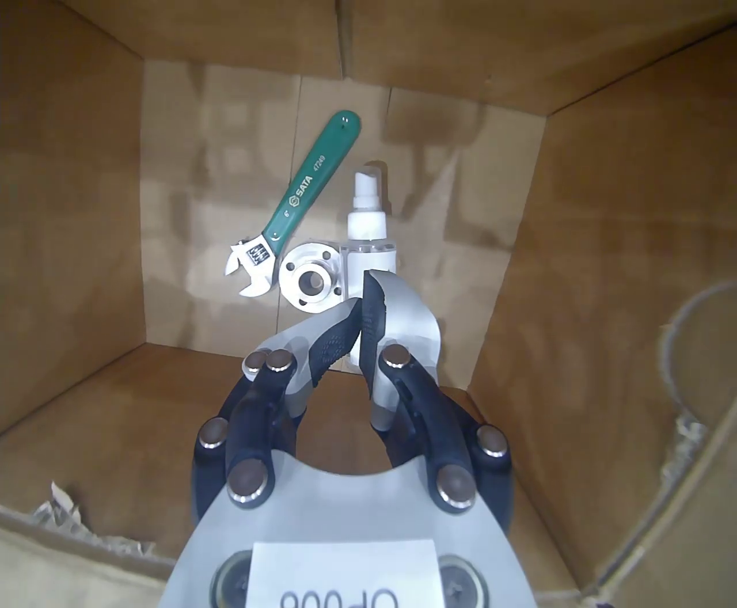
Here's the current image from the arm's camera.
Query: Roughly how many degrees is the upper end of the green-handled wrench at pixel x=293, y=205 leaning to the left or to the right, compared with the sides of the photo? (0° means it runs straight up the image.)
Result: 32 degrees right
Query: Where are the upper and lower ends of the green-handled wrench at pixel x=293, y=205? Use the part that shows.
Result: x=353, y=111 and x=238, y=293
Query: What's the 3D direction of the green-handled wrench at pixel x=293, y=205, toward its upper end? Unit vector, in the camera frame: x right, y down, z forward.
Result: [0.58, -0.80, -0.18]
